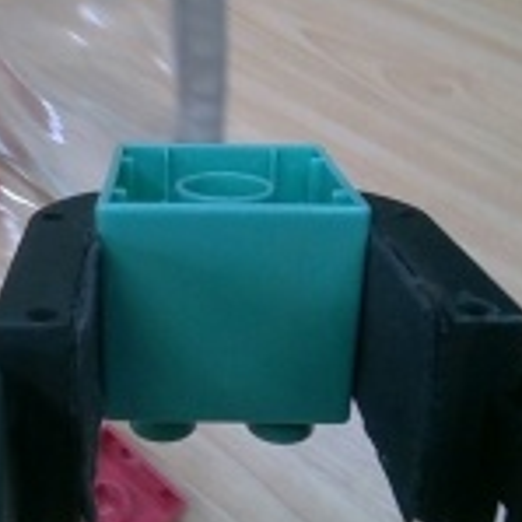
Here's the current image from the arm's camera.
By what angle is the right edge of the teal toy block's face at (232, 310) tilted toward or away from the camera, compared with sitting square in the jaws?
2° toward
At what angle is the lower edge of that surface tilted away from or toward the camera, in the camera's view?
22° away
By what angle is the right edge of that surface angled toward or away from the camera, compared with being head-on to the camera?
4° away
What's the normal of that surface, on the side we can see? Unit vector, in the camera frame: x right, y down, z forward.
[0.10, 0.31, -0.95]
